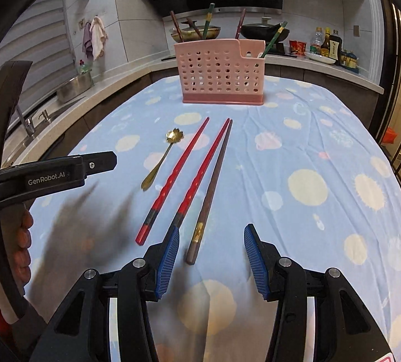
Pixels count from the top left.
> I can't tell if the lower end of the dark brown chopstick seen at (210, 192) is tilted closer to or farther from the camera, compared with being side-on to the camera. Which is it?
closer
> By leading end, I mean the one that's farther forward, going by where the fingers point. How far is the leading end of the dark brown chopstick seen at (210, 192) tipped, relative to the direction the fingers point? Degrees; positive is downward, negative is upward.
-35
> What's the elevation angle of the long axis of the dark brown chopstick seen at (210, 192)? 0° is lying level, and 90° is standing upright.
1 degree
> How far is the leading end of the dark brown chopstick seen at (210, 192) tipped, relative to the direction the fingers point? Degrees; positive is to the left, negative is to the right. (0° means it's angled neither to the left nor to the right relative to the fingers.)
-15
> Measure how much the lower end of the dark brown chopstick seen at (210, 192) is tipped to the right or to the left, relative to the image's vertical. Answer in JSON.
{"direction": "left", "degrees": 16}
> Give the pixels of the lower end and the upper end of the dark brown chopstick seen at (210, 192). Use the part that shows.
(189, 264) and (231, 119)
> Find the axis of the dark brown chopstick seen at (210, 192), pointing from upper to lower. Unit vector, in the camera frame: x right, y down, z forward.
x=-0.26, y=0.72, z=-0.64
